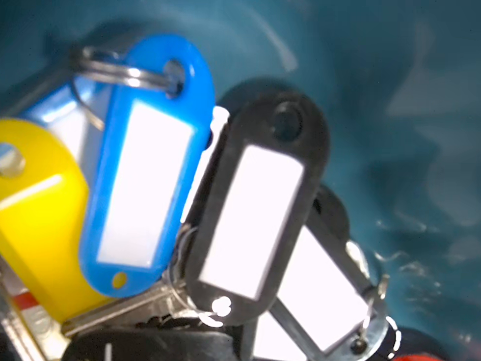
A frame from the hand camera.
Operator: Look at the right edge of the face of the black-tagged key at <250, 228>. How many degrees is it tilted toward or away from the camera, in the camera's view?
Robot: Away from the camera by 11 degrees.
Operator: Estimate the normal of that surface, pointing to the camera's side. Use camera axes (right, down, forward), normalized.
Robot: [0.17, 0.00, -0.99]
